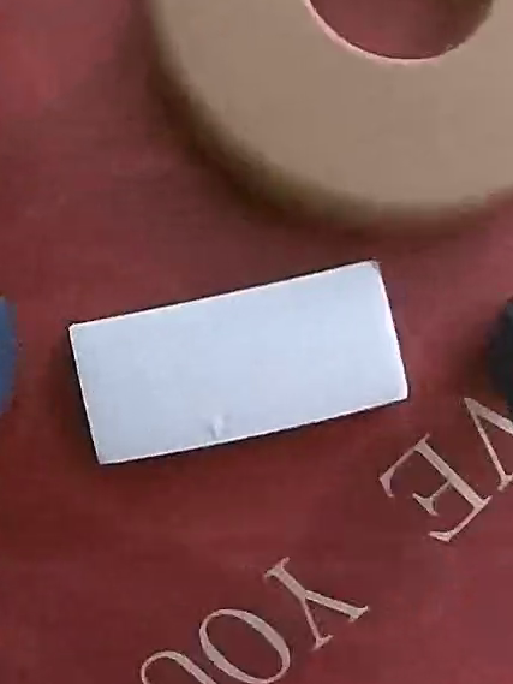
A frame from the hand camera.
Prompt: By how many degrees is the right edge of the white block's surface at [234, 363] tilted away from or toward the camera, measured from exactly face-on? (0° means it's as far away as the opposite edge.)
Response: 1 degree toward

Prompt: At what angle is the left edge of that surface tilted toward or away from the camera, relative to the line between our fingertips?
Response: 0 degrees

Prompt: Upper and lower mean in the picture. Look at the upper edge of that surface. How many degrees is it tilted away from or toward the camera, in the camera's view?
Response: 4 degrees toward

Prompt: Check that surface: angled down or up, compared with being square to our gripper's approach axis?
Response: up

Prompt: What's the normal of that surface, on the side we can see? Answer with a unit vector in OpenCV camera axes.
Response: x=0.01, y=0.05, z=-1.00

